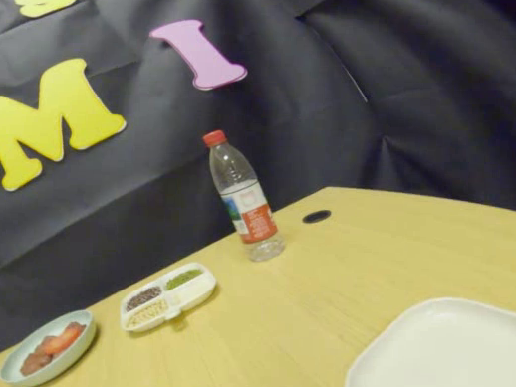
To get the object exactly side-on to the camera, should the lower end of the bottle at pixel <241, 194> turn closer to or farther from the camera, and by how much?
turn it 2 degrees closer to the camera
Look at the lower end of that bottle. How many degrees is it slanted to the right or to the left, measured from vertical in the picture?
24 degrees right
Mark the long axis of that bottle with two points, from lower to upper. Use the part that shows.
<267, 259> and <212, 131>
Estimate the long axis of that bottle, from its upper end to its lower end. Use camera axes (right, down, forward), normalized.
x=0.33, y=0.94, z=0.04
